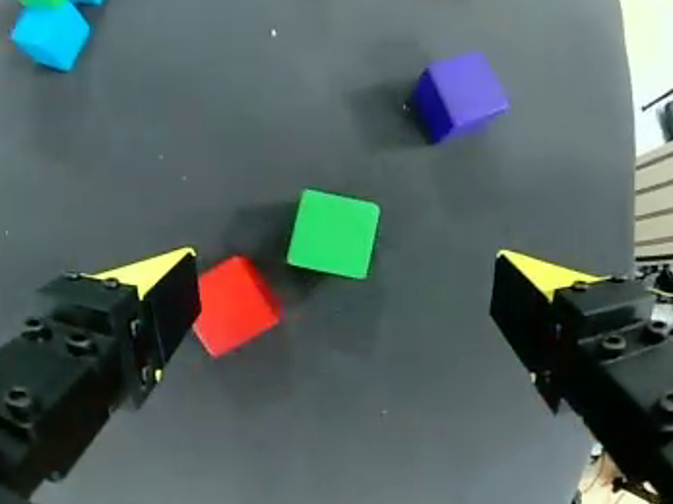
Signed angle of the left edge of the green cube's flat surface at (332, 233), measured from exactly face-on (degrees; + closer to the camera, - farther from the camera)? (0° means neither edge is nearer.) 3
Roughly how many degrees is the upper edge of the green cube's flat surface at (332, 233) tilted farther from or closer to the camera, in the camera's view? farther from the camera by 3°
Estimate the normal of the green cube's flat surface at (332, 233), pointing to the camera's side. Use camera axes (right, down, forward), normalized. (0.06, -0.01, -1.00)
